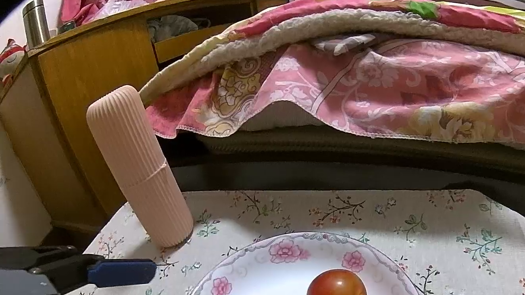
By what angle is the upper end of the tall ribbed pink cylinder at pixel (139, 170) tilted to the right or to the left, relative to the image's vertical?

left by 27 degrees

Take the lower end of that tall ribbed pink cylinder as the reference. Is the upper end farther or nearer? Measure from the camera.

nearer

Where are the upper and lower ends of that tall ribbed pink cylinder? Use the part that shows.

(105, 95) and (180, 244)

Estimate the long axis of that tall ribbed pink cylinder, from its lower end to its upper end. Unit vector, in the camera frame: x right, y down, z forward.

x=-0.23, y=-0.88, z=-0.42

